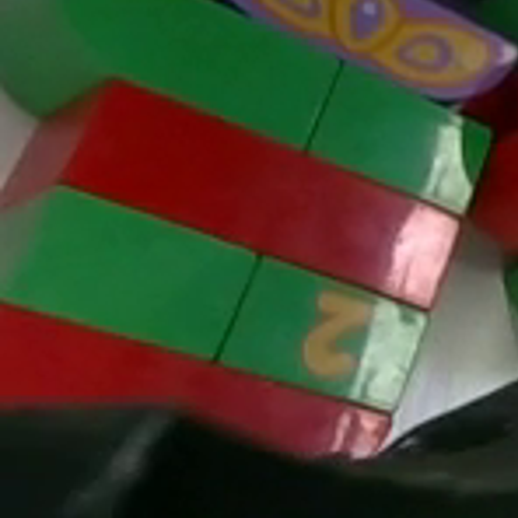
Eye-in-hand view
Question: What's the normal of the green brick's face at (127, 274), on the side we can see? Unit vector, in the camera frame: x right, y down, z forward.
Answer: (0.38, -0.16, -0.91)

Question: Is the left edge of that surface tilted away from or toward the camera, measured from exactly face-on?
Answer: toward

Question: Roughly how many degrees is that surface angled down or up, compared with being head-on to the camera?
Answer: up by 9°

